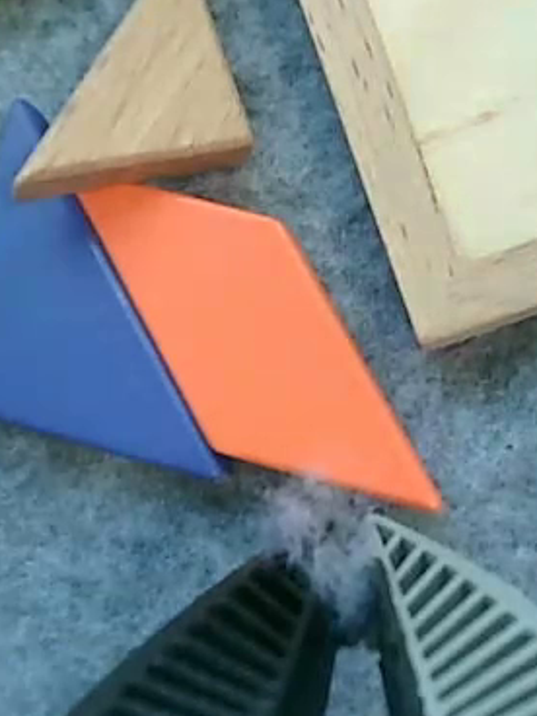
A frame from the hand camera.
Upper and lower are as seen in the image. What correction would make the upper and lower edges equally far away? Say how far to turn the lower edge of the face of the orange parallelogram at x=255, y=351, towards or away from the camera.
turn it away from the camera by 7 deg
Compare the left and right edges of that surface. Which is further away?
left
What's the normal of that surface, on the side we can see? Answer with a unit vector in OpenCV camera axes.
x=-0.24, y=-0.10, z=-0.97
